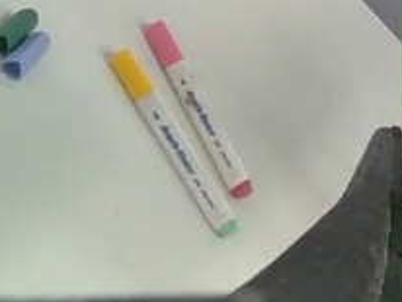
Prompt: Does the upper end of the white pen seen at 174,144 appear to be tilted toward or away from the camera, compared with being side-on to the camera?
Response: Away

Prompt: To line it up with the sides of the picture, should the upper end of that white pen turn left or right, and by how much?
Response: Turn it 31° right

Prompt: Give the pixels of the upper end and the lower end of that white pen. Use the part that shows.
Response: 118,52 and 229,234

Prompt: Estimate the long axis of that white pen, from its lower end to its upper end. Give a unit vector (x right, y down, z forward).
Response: x=-0.50, y=-0.83, z=0.23

